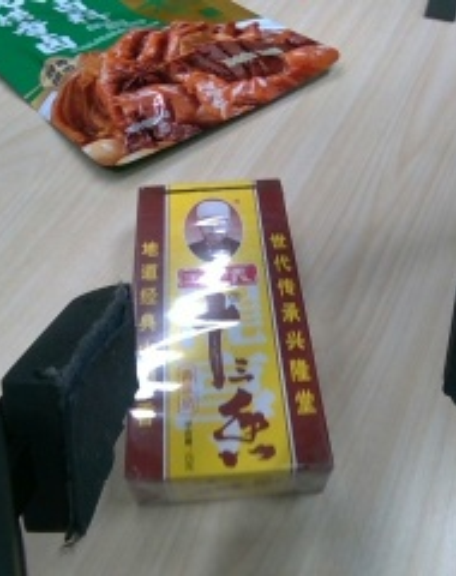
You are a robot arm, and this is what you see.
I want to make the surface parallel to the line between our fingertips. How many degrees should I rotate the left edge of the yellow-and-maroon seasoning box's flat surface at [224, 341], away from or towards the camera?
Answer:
turn it 1° away from the camera
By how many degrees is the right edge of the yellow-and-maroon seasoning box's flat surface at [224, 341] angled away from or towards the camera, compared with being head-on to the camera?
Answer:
2° towards
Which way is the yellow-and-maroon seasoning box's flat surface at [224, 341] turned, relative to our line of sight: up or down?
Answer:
up
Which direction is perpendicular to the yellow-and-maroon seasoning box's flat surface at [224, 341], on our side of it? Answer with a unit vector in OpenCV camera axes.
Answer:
[-0.02, -0.60, -0.80]
